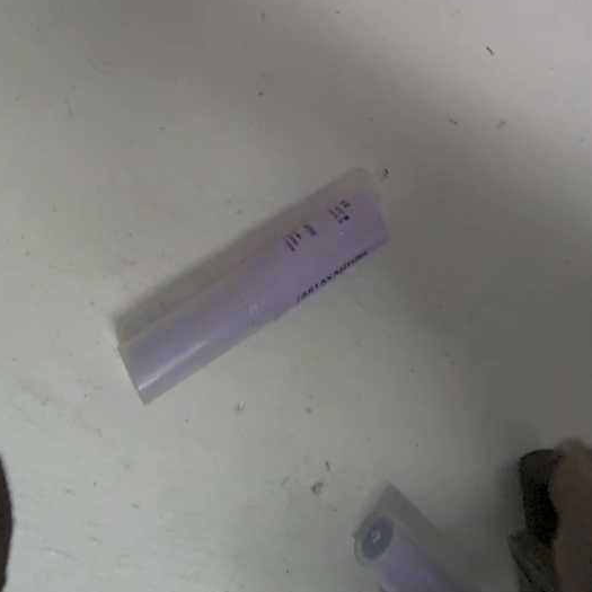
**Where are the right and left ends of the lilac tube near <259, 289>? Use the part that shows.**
<378, 204> and <132, 380>

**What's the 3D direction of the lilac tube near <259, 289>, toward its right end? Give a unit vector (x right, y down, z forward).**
[0.83, -0.54, 0.14]

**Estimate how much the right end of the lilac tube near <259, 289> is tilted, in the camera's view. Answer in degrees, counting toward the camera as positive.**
-6

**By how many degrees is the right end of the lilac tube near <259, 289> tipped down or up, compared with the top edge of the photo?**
36° up

